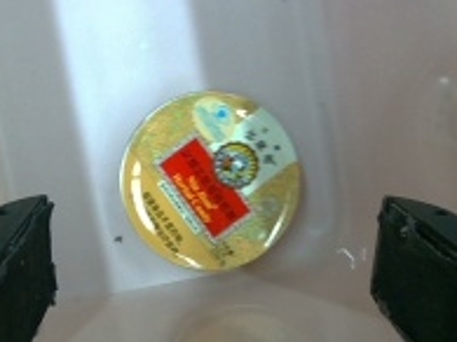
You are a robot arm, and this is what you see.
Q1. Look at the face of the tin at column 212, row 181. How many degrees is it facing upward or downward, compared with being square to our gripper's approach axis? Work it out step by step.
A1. Normal (right, down, forward): [0.15, 0.03, -0.99]
Fingers: [-0.12, -0.26, 0.96]
Result: Up by 13°

